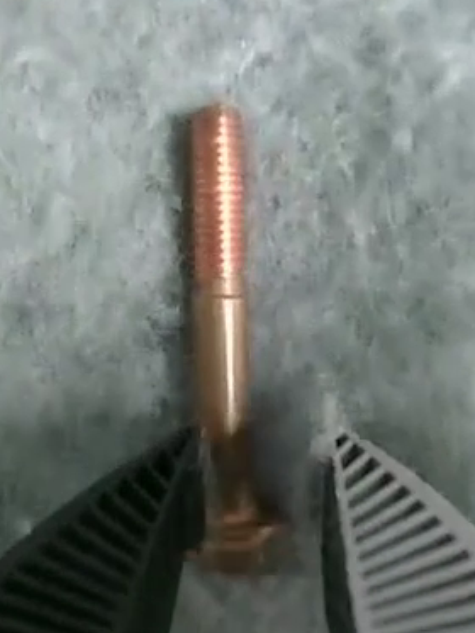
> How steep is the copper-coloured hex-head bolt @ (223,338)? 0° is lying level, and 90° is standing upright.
2 degrees
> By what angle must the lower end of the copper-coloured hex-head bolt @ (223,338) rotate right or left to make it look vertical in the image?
Turn it 3 degrees left
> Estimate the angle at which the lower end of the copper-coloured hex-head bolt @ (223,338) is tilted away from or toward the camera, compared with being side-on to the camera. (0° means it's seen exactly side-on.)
6 degrees away from the camera
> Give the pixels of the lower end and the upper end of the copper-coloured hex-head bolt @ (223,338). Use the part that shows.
(233,571) and (212,106)
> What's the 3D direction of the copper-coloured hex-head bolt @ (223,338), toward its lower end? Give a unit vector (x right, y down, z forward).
[0.04, 1.00, 0.07]
